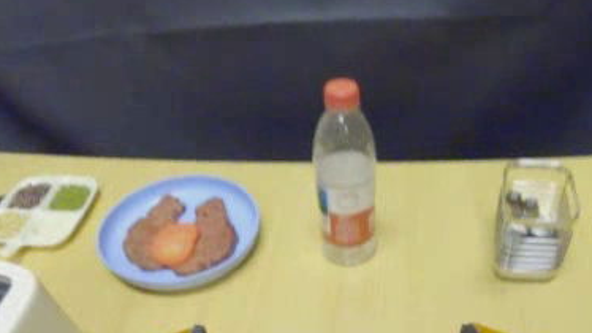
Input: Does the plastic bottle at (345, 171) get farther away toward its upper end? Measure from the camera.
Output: No
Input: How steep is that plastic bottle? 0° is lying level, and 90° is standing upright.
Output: 82°
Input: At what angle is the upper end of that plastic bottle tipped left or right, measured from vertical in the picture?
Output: 2° left
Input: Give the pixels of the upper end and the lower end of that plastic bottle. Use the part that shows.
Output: (342, 78) and (347, 264)
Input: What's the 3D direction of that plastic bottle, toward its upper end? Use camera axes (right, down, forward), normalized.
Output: (-0.06, -0.87, -0.48)
